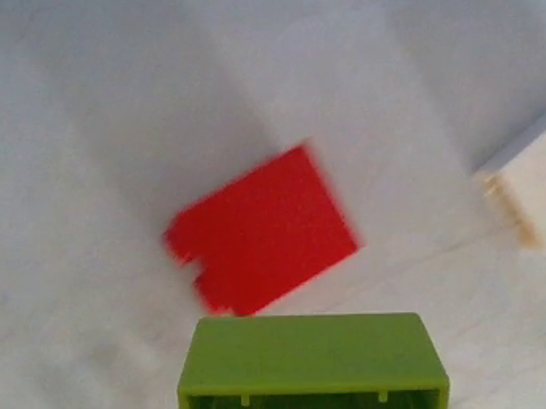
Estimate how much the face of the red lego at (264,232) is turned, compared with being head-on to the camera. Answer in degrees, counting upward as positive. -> -3
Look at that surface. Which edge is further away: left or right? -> right
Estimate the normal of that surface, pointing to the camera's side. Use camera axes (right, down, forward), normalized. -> (0.16, 0.00, -0.99)
